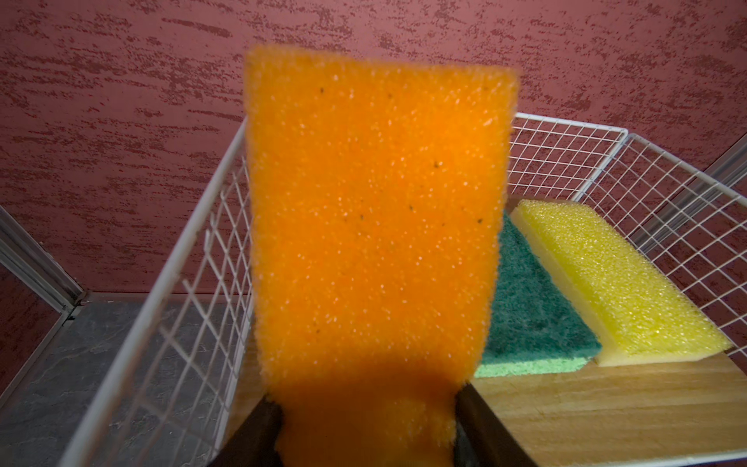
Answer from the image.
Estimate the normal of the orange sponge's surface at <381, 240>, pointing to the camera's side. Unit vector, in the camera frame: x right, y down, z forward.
x=0.08, y=0.16, z=-0.98
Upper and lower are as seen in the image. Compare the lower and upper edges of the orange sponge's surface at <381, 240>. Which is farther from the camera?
Lower.
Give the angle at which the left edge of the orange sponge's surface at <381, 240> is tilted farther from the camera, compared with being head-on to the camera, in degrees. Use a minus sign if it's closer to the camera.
-7
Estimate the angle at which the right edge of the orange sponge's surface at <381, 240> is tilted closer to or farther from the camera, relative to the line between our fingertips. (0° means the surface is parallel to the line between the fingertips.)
Farther by 4°.
